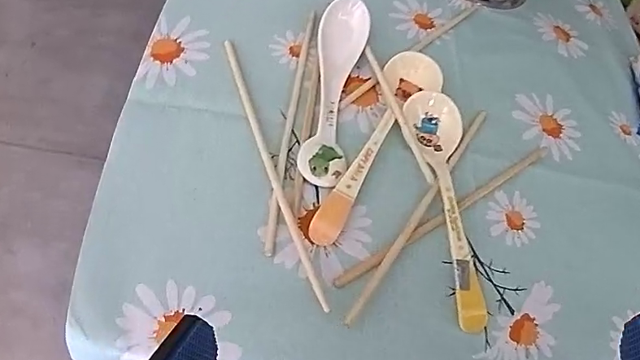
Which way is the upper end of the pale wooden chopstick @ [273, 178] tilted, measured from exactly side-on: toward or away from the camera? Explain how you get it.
Ends: upper [226, 40]; lower [328, 313]
Axis, lower to upper (right, down, forward): [-0.36, -0.84, 0.41]
Result: Away from the camera

